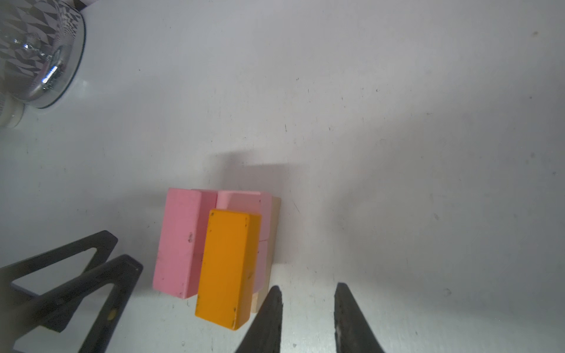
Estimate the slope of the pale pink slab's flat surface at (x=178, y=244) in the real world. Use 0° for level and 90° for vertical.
1 deg

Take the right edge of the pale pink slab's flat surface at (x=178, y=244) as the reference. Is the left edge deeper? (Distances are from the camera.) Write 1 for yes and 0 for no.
1

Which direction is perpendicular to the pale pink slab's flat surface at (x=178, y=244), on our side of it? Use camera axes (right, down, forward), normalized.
[-0.34, -0.17, -0.93]

